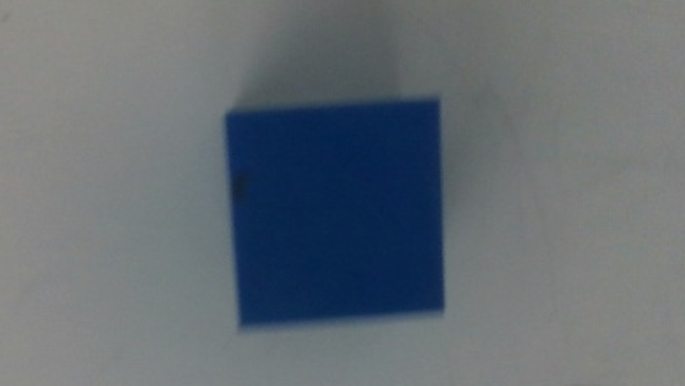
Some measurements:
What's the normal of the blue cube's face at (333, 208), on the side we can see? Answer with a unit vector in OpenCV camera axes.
(0.10, 0.07, -0.99)

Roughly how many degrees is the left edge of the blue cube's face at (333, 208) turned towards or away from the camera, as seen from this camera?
5° towards

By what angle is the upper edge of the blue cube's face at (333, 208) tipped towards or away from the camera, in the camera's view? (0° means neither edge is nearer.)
5° towards

